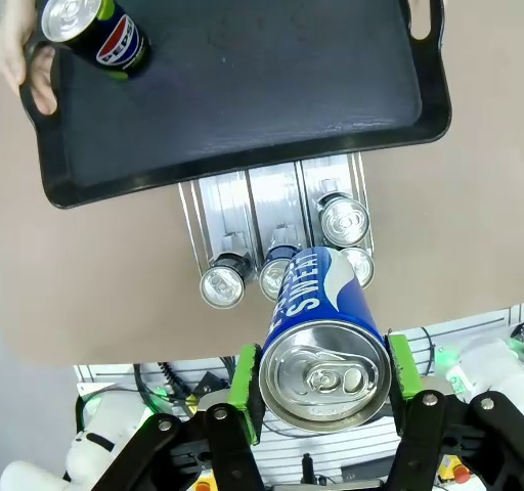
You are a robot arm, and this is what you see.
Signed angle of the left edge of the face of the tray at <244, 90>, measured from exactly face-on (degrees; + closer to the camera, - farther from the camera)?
-7
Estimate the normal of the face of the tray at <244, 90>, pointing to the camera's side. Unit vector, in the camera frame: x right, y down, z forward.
x=-0.07, y=0.22, z=-0.97
